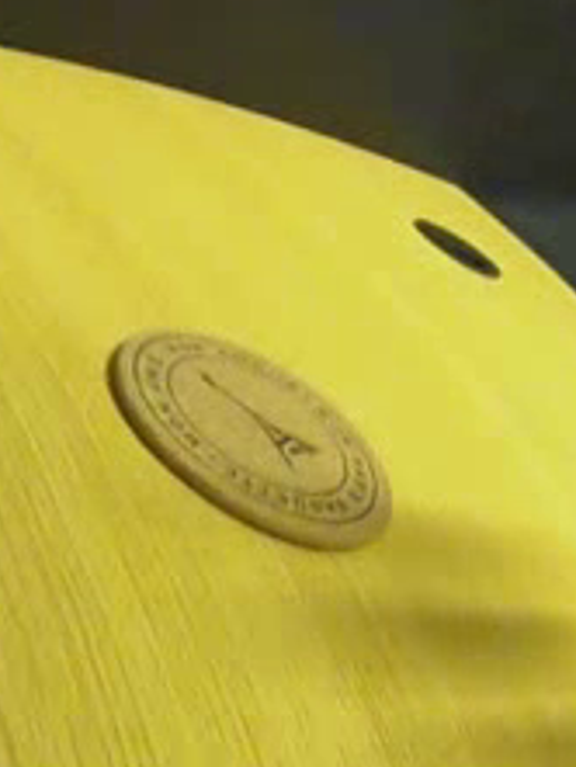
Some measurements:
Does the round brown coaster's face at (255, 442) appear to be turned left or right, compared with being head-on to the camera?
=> Right.
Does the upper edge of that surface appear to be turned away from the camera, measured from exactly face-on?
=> Yes.
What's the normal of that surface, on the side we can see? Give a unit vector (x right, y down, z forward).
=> x=0.51, y=-0.74, z=-0.43
